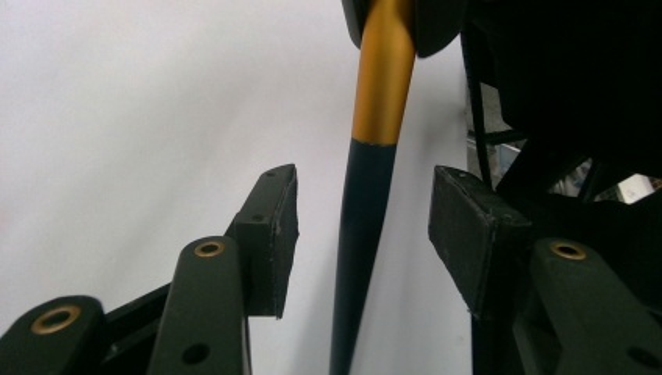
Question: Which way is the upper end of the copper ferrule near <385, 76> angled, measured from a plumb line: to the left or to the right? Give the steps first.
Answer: Ends: upper <392, 0>; lower <378, 144>
Axis, lower to upper (right, down, forward): (0.05, -0.95, -0.32)
Up: (0.25, -0.55, -0.80)
Result: Left.

